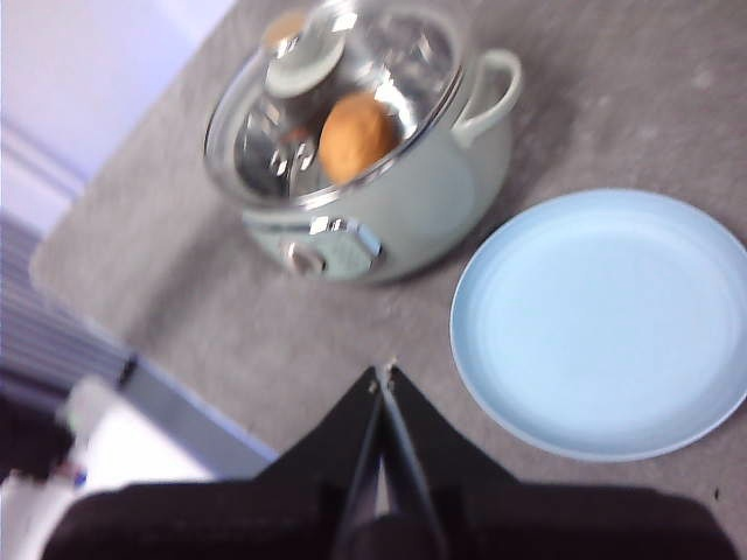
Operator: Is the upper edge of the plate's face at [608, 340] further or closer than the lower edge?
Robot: further
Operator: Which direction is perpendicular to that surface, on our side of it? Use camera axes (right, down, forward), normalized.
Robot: (-0.42, -0.47, -0.77)
